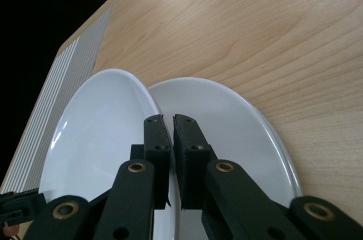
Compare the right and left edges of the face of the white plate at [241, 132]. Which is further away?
The left edge
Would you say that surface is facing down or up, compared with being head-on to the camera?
Up
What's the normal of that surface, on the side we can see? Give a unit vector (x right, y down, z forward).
x=-0.65, y=-0.31, z=-0.70
